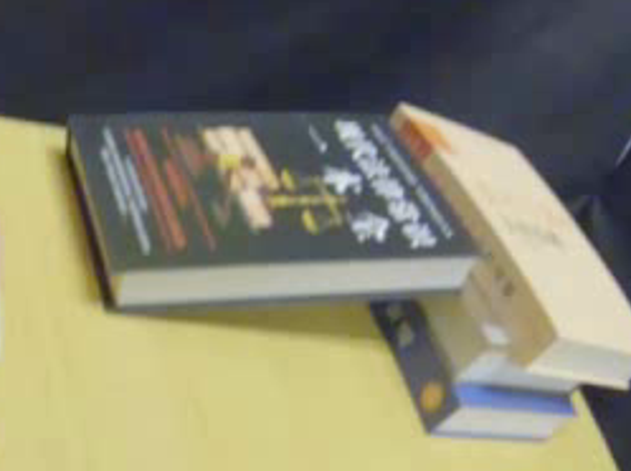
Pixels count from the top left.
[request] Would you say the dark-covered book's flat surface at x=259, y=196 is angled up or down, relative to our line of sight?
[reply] Up.
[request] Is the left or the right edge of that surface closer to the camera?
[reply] Left.
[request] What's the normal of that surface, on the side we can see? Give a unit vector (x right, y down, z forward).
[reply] (0.25, -0.71, -0.66)
